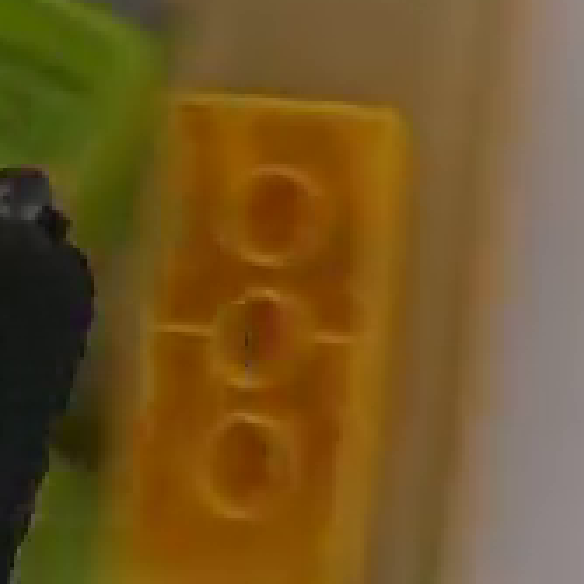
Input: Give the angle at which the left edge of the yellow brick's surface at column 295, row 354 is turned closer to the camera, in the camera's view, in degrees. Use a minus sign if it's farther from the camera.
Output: -16
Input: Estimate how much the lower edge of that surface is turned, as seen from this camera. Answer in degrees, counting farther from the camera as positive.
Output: 9
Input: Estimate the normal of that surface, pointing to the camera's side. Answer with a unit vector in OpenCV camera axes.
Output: (-0.27, 0.12, -0.96)
